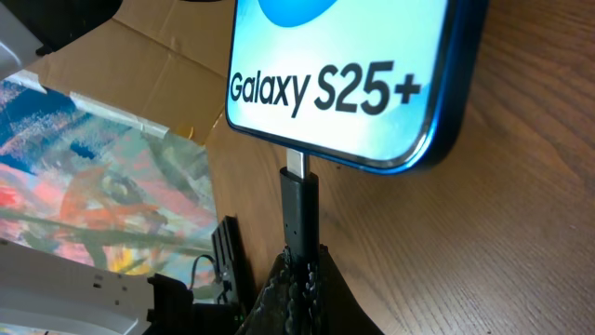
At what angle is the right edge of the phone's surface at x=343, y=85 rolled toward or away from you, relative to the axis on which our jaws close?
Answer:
49 deg toward me.
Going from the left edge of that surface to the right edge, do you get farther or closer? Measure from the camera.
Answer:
Closer.
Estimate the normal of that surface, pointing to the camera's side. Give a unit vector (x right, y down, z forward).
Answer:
(-0.75, -0.06, -0.66)
